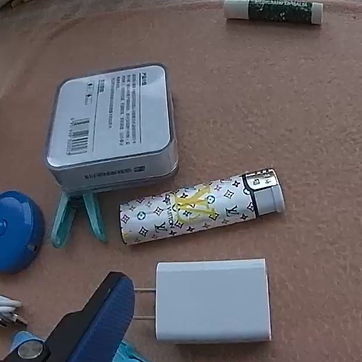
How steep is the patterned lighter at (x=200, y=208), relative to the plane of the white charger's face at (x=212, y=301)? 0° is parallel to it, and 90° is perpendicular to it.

2 deg

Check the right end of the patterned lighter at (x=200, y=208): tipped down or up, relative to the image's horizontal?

up

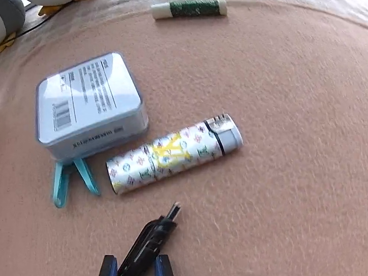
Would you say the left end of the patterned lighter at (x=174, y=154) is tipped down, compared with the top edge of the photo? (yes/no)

yes

